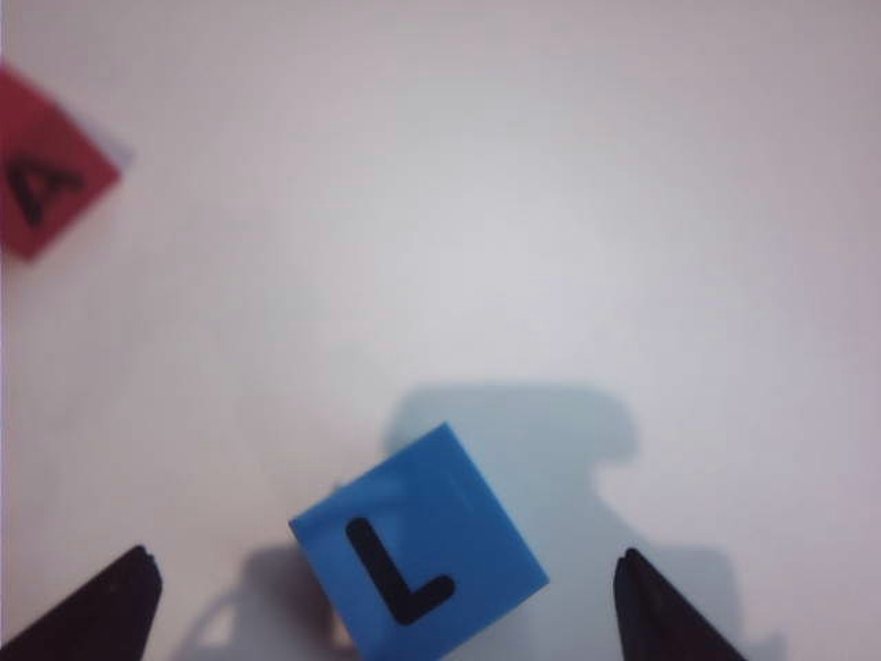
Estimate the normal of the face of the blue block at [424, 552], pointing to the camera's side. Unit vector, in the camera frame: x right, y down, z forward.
[0.01, -0.33, -0.94]

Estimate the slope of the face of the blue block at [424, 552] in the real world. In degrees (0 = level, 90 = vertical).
0 degrees

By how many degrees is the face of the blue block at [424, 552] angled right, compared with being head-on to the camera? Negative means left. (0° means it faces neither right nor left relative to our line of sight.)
-1

